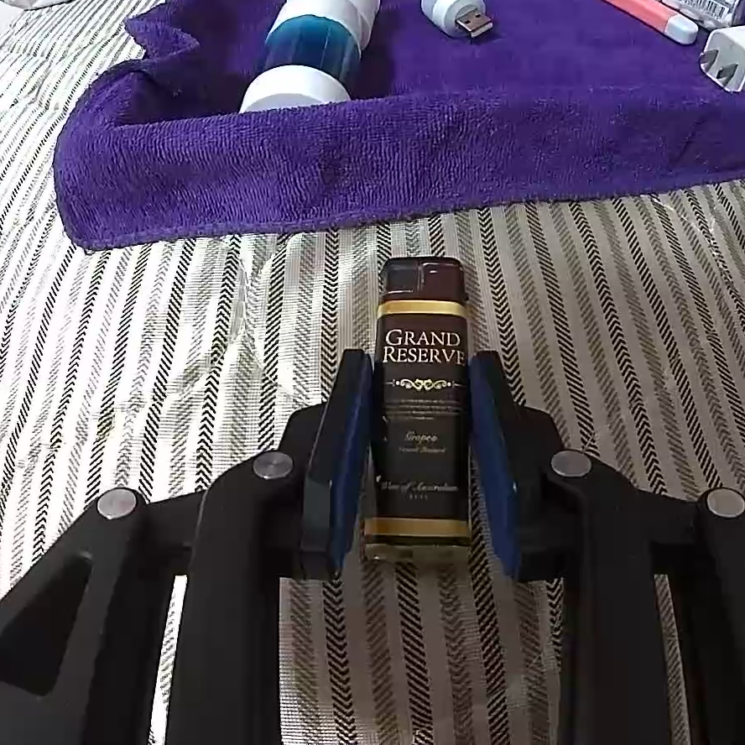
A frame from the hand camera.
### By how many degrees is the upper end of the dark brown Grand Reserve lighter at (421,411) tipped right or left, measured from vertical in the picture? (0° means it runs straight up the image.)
0°

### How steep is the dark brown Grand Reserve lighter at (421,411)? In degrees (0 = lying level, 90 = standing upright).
4°

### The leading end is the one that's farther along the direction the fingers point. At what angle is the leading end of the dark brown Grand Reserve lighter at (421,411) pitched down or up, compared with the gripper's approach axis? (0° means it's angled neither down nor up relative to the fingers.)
39° up

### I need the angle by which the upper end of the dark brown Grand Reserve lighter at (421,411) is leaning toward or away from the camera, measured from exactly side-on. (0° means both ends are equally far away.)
18° away

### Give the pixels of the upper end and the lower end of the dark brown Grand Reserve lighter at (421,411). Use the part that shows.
(422,258) and (421,562)

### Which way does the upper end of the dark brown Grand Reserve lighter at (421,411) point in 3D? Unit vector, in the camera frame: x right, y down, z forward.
(0.05, -0.94, 0.34)

